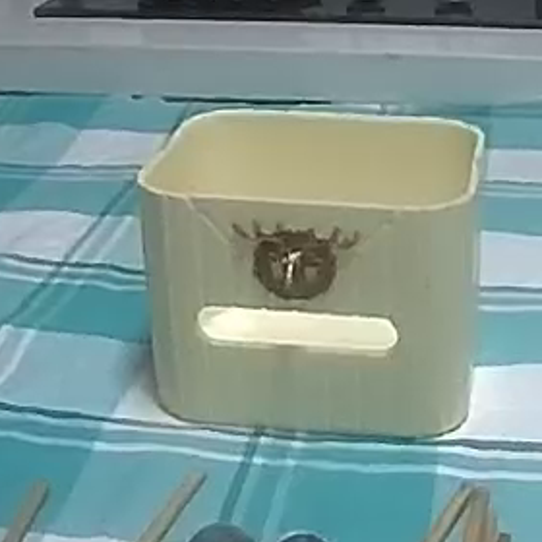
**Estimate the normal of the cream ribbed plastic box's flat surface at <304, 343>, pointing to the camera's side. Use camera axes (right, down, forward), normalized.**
(-0.22, 0.43, -0.88)

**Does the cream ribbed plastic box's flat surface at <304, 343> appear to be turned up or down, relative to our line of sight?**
down

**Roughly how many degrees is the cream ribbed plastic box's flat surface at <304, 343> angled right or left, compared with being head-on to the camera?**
12 deg left

